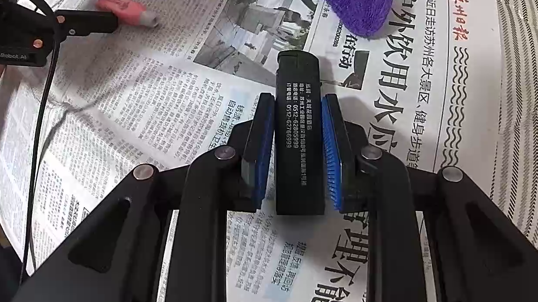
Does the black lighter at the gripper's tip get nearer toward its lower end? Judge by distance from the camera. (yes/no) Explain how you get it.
Ends: lower 299,215; upper 298,51
Axis, upper to lower (right, down, forward): [-0.03, 0.99, -0.15]
Result: yes
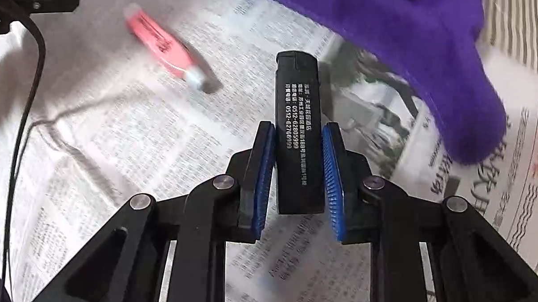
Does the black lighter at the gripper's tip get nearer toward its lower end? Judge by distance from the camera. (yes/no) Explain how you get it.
Ends: lower 302,214; upper 295,50
Axis, upper to lower (right, down, forward): [0.01, 0.99, -0.16]
Result: yes
